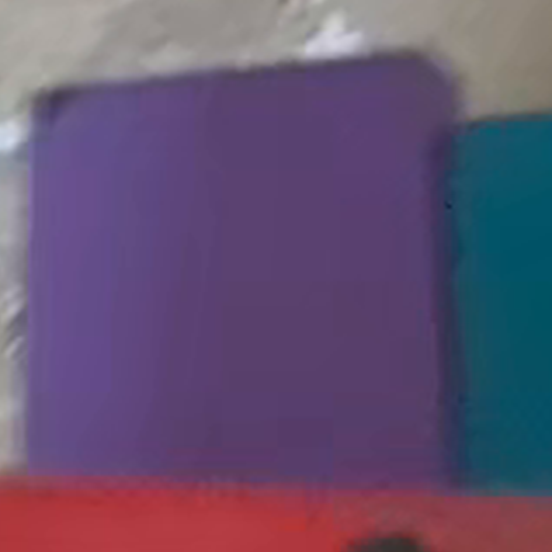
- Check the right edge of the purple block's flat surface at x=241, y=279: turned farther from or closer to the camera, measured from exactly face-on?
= closer to the camera
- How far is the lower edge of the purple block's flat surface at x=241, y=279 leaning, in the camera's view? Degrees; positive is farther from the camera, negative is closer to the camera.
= -5
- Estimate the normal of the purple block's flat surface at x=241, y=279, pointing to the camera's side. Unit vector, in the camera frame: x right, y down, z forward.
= [-0.26, -0.08, -0.96]
